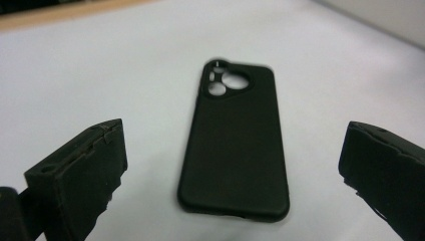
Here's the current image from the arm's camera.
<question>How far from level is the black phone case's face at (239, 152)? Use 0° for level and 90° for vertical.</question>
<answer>0 degrees</answer>
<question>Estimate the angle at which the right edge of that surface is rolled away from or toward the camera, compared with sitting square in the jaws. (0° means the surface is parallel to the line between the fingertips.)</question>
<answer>3 degrees away</answer>
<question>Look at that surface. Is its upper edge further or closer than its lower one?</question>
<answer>further</answer>
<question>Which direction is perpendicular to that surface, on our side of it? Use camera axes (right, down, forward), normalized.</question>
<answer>[0.05, -0.64, -0.77]</answer>
